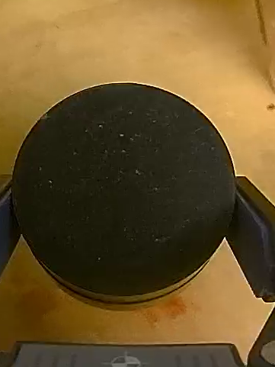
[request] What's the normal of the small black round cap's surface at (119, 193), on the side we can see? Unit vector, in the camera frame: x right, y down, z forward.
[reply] x=-0.03, y=-0.31, z=-0.95
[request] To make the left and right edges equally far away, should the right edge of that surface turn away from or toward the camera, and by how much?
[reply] Turn it away from the camera by 3 deg
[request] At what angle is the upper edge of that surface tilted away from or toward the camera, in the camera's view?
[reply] Away by 17 deg
